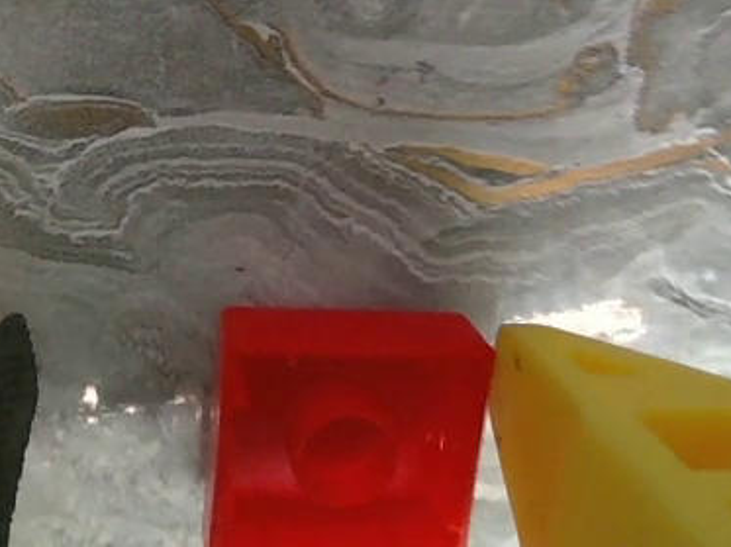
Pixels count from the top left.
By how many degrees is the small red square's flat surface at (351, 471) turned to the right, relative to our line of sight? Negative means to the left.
15
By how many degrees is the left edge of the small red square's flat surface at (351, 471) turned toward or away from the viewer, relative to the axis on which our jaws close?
6 degrees toward
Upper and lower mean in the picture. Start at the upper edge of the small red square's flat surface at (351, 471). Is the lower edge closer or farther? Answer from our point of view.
farther
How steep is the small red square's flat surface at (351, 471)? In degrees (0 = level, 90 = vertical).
1 degree
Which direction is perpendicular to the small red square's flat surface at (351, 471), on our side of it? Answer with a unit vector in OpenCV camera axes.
(0.24, 0.42, -0.88)
